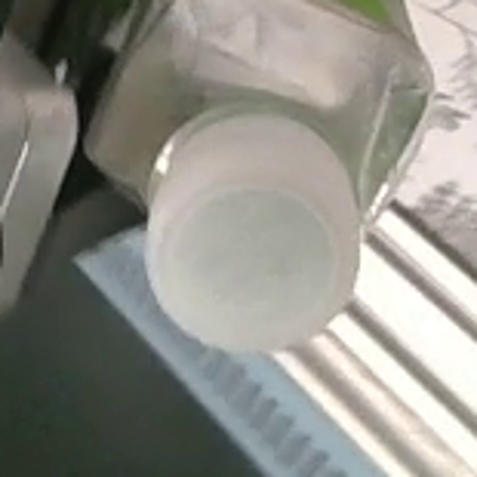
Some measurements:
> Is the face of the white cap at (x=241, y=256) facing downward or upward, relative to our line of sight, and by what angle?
Down by 24°
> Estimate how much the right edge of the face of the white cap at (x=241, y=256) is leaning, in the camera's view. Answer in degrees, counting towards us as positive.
-1
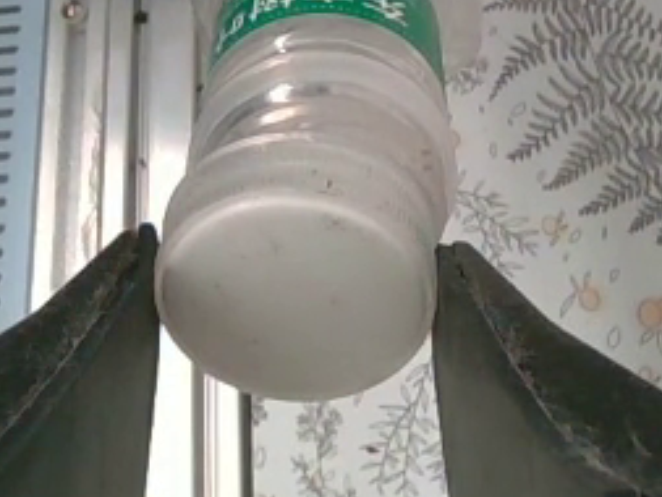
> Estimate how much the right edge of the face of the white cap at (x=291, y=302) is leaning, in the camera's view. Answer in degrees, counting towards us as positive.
2
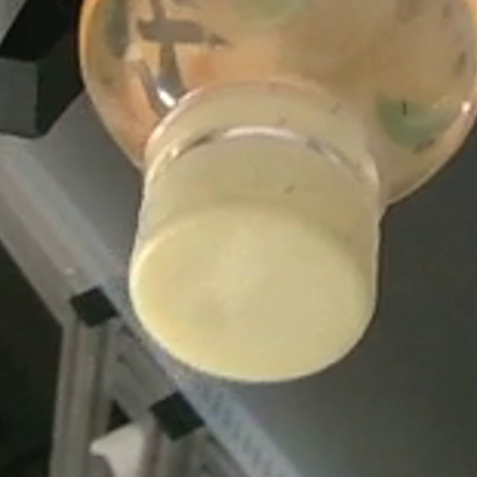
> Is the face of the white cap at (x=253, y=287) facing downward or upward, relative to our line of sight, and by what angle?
Down by 38°
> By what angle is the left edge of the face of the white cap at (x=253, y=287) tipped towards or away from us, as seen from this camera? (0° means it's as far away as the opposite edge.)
Away by 10°
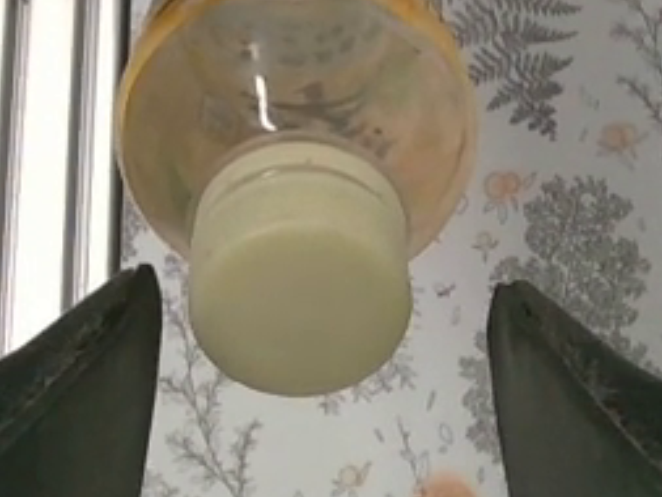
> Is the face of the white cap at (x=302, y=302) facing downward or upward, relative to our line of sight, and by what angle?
Down by 32°
